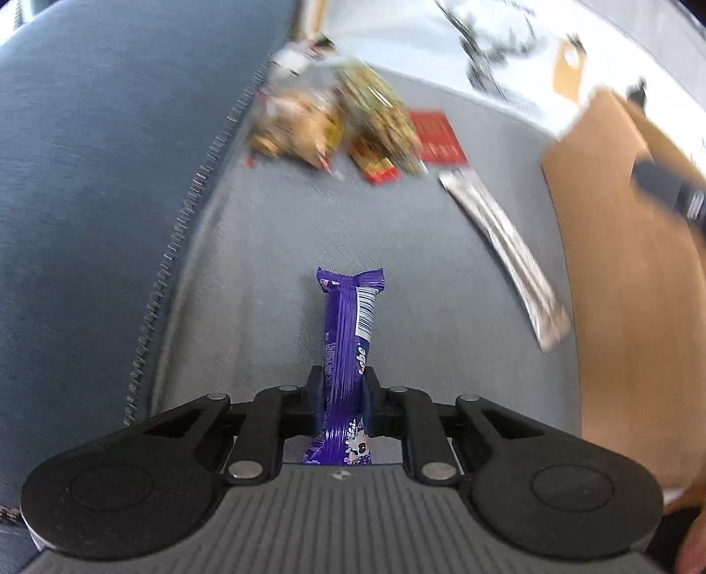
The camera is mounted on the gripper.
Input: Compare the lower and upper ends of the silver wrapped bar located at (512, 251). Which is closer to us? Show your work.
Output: Ends: lower (562, 343); upper (452, 164)
Axis, upper to lower (right, down, forward): x=0.42, y=0.85, z=-0.31
Result: lower
